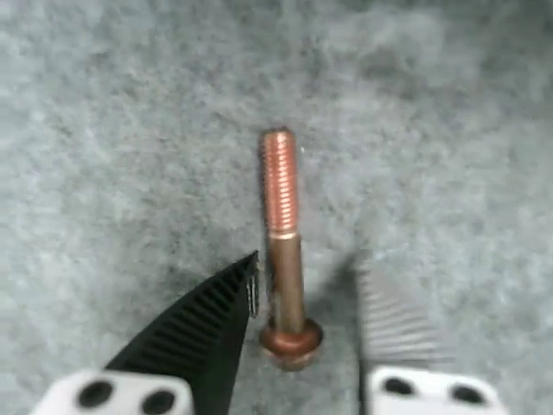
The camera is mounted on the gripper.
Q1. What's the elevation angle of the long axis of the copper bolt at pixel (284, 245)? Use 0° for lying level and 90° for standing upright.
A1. 3 degrees

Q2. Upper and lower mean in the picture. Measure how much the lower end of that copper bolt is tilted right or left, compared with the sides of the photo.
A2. right by 4 degrees

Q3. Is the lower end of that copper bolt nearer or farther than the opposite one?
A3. farther

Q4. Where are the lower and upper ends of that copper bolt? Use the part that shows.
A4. (292, 369) and (277, 129)

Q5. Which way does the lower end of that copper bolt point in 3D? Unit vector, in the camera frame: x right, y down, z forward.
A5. [0.06, 0.94, 0.34]

